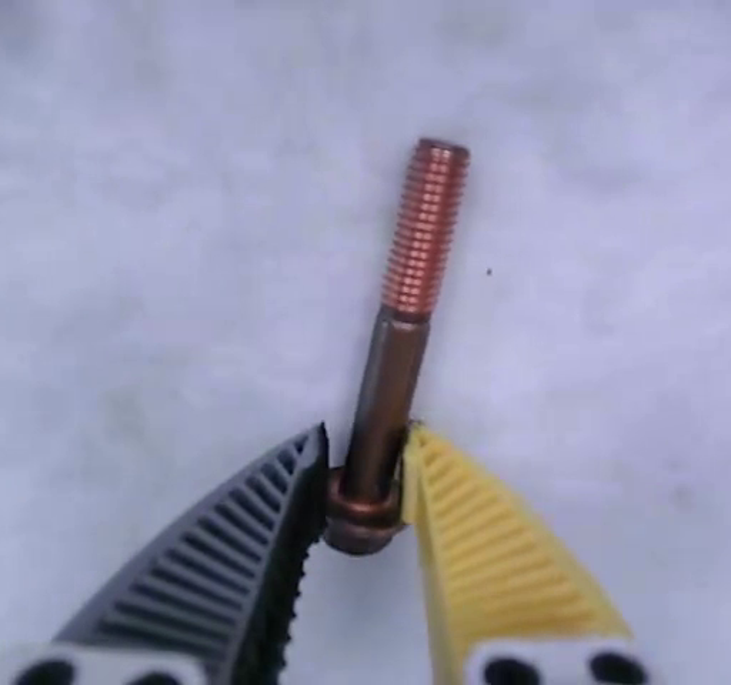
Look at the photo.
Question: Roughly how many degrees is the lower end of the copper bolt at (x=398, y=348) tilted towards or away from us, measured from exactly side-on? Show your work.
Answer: Ends: lower (x=351, y=554); upper (x=446, y=142)
Axis, upper to lower (right, down, forward): (-0.20, 0.94, 0.27)
Result: 17° away from us

